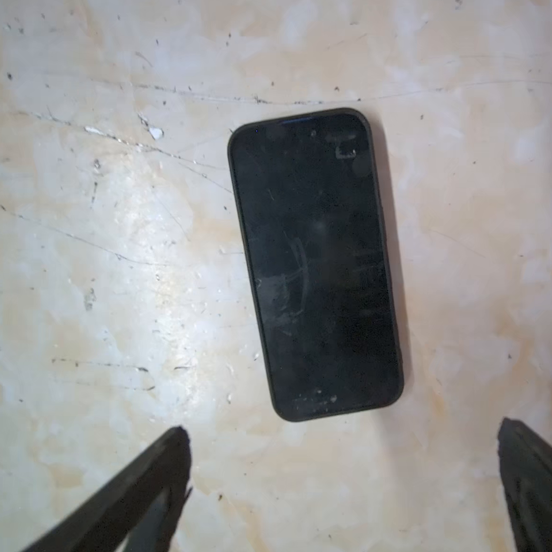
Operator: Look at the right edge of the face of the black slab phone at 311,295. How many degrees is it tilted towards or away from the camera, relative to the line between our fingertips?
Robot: away from the camera by 4°
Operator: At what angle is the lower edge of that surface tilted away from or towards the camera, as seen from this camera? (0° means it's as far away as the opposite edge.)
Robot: away from the camera by 9°
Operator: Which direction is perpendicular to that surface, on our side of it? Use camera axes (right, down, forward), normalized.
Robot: x=-0.12, y=0.09, z=-0.99
